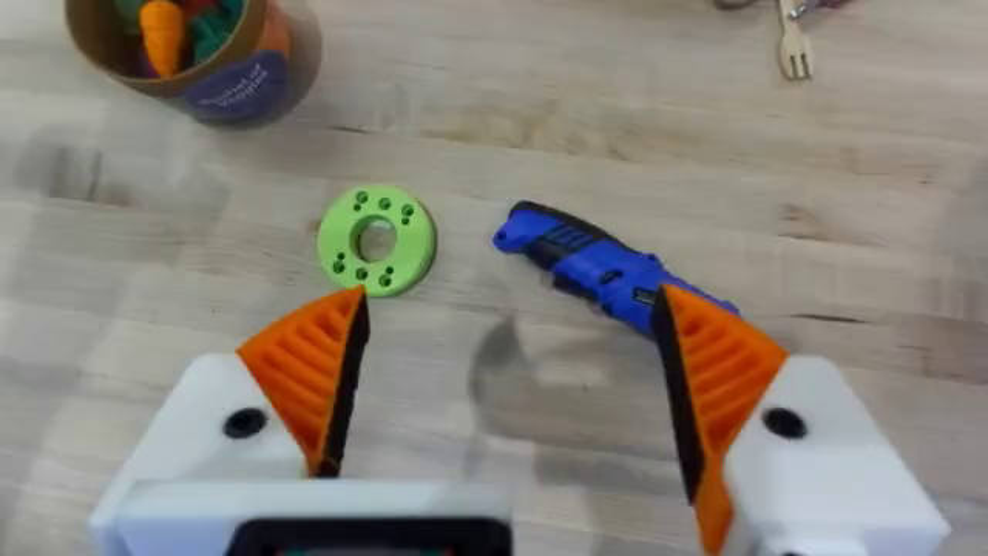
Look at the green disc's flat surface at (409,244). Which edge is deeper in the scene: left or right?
left

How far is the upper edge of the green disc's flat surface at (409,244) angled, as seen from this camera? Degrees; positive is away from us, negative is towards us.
11

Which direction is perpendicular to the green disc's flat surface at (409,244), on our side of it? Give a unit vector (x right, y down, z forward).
x=-0.08, y=-0.13, z=-0.99

